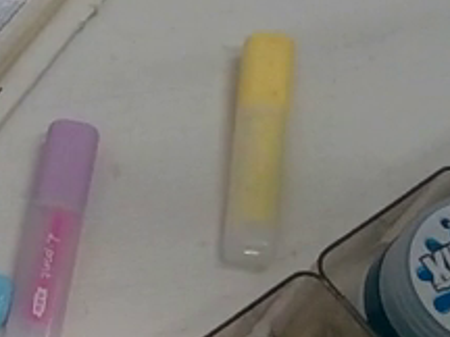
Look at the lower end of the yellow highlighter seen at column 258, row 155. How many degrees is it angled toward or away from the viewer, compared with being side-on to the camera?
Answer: Toward the viewer by 29 degrees.
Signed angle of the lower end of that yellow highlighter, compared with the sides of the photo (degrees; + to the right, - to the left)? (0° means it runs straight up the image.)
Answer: -6
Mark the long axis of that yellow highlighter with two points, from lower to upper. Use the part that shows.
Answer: column 247, row 268 and column 270, row 34
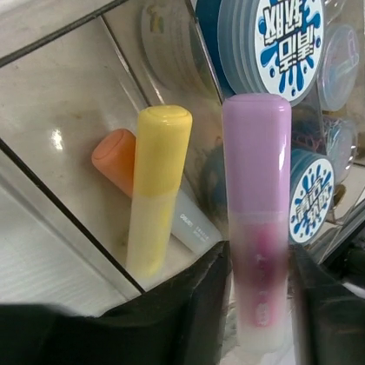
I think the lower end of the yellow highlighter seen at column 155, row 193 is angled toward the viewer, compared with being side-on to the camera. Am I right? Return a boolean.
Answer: False
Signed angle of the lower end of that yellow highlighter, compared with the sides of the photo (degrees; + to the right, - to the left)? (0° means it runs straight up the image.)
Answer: -8
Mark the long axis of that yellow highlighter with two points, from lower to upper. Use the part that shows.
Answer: column 143, row 281 and column 168, row 104
